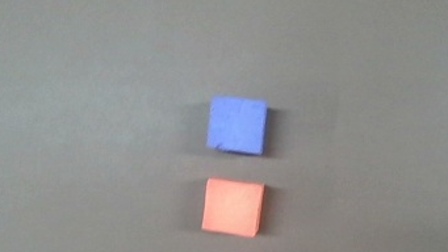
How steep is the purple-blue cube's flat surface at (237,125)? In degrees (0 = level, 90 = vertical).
2 degrees
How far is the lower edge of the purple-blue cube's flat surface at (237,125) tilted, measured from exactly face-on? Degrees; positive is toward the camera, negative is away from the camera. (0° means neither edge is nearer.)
2
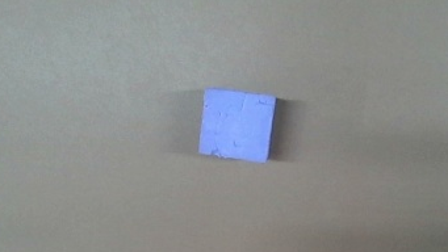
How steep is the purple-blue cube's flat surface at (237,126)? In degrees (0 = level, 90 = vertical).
2 degrees
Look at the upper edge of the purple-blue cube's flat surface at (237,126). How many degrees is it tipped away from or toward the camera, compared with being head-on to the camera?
toward the camera by 5 degrees
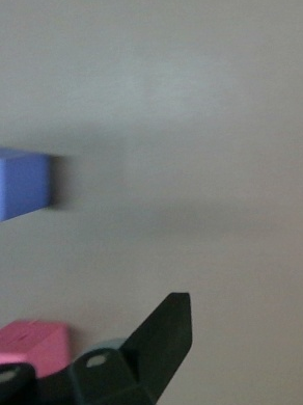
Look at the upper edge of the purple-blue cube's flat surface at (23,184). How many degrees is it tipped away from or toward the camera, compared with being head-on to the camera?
toward the camera by 10 degrees
